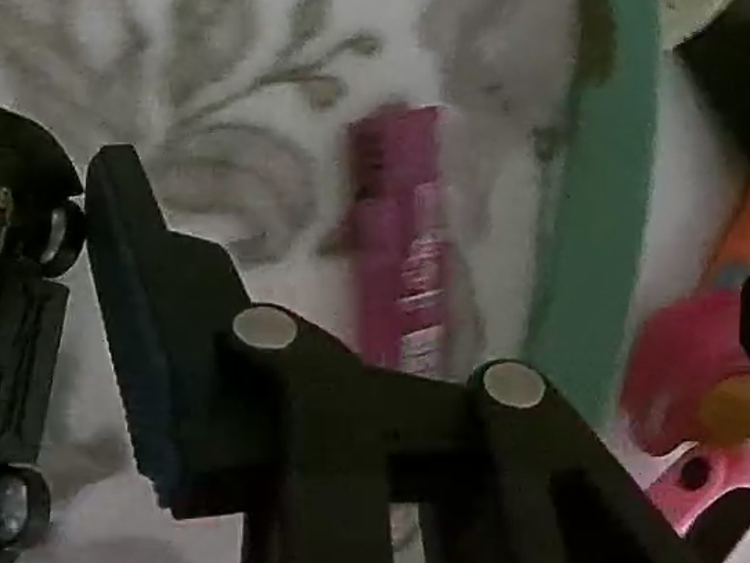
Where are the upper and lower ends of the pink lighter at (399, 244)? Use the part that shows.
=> (387, 108) and (404, 380)
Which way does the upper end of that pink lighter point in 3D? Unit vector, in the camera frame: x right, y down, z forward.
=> x=-0.09, y=-0.98, z=-0.19
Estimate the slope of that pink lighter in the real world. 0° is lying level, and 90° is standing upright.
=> 2°
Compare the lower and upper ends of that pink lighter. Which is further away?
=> the lower end
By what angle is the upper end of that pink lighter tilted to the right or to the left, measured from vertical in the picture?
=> to the left by 4°
